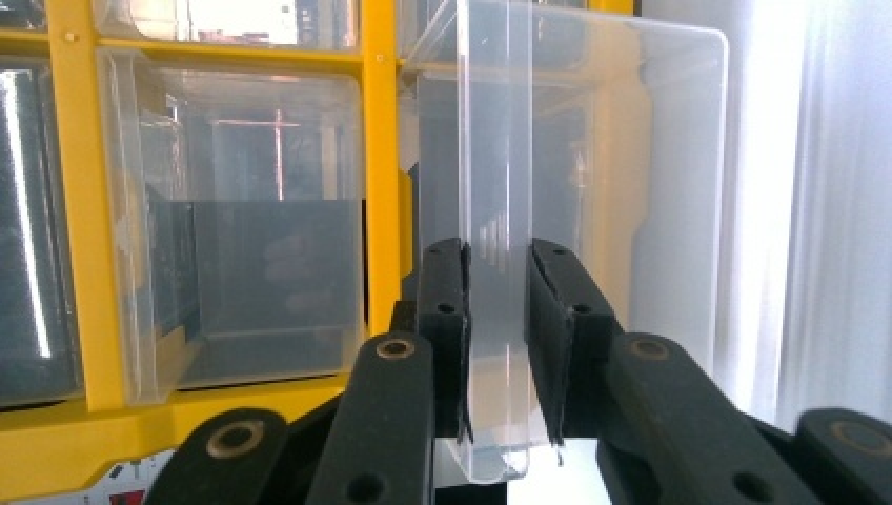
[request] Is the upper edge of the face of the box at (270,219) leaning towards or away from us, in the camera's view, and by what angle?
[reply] 3° towards.
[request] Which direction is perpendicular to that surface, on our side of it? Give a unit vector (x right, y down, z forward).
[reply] [0.22, 0.11, -0.97]
